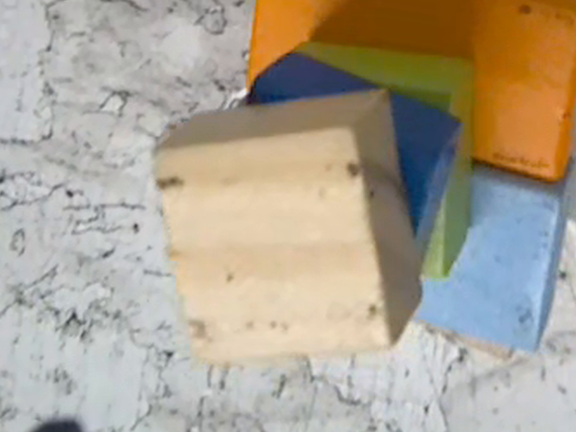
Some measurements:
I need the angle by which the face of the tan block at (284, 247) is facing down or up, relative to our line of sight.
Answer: Down by 26°
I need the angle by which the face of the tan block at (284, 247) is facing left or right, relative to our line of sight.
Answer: Left by 24°
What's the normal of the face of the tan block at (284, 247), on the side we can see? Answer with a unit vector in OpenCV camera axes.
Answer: [-0.37, 0.38, -0.85]
